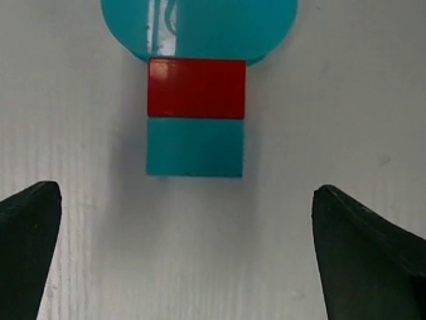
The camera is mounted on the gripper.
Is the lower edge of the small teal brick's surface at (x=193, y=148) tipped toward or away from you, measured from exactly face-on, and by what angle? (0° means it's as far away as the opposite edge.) Away by 5°
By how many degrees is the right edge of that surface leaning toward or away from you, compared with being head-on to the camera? 0°
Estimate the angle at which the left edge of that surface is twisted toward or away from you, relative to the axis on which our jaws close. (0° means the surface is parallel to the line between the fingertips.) Toward by 1°
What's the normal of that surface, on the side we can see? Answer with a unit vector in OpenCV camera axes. (0.03, 0.11, -0.99)
